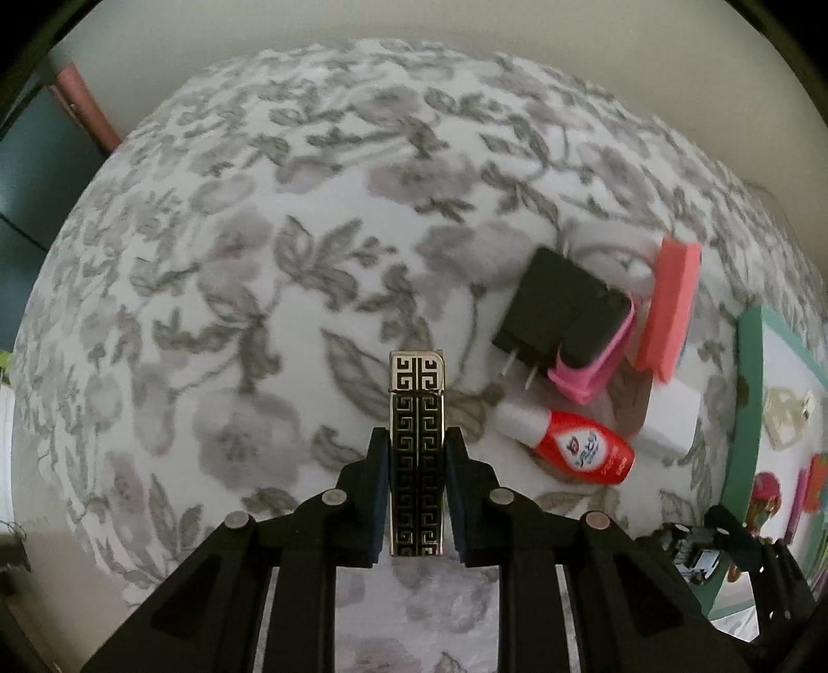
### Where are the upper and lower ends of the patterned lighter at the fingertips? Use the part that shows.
(418, 350) and (415, 556)

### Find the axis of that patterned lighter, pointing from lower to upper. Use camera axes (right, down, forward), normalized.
(0.01, -0.97, 0.24)

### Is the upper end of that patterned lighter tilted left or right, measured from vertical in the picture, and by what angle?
right by 1 deg

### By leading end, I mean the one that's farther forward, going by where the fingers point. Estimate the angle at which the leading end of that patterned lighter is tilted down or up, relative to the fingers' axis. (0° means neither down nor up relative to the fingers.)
up by 64 deg

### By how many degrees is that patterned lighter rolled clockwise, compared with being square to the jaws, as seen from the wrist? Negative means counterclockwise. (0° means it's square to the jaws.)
1

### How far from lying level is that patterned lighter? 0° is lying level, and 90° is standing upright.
3 deg

